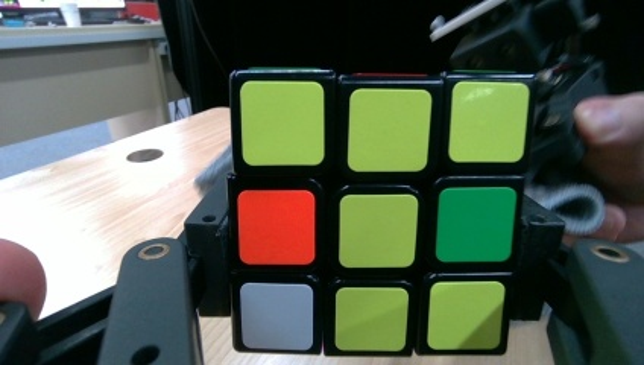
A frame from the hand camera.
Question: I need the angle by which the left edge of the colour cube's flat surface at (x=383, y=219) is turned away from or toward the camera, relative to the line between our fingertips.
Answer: Away from the camera by 2 degrees.

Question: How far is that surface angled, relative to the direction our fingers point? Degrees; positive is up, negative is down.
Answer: 7

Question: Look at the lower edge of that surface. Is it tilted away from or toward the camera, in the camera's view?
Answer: Away from the camera.

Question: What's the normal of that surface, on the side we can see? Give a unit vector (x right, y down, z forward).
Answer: (-0.03, 0.19, -0.98)

